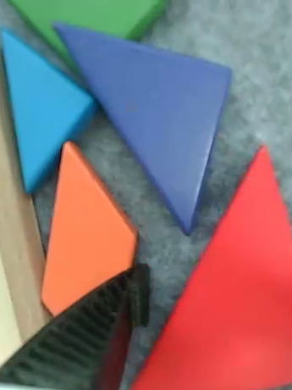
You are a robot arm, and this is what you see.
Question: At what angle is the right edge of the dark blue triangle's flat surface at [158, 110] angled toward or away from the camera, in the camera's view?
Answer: away by 3 degrees

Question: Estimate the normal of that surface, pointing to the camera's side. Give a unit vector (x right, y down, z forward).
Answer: [0.02, 0.20, -0.98]

